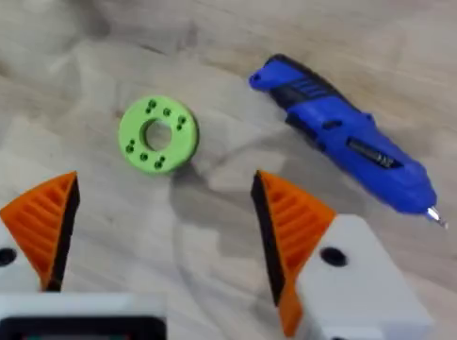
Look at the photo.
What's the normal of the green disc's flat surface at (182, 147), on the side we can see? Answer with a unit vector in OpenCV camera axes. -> (-0.05, 0.05, -1.00)
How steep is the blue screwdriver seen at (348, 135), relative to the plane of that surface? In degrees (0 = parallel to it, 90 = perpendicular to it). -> 4 deg.
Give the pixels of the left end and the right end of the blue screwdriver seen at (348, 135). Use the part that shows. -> (266, 60) and (447, 226)
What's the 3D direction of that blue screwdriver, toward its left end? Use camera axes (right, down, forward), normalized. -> (-0.68, -0.73, 0.06)
